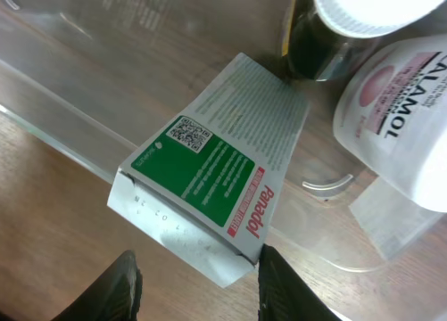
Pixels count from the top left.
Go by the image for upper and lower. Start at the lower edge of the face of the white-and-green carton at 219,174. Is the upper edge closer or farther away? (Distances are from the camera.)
farther away

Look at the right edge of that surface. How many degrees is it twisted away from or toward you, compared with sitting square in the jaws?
20 deg away from me

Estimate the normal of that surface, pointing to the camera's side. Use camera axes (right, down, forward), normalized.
x=0.43, y=-0.61, z=-0.66

